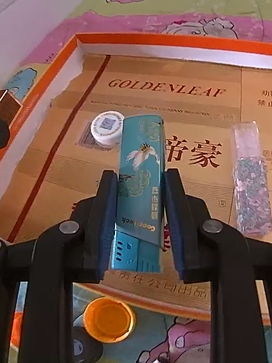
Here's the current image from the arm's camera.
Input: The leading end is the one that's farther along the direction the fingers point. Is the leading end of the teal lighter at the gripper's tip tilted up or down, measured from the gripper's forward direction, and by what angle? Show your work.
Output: Ends: upper (x=143, y=114); lower (x=136, y=271)
Axis, lower to upper (right, down, forward): (0.05, -0.94, 0.35)
Fingers: (0.02, -0.51, 0.86)
Result: Up by 39°.
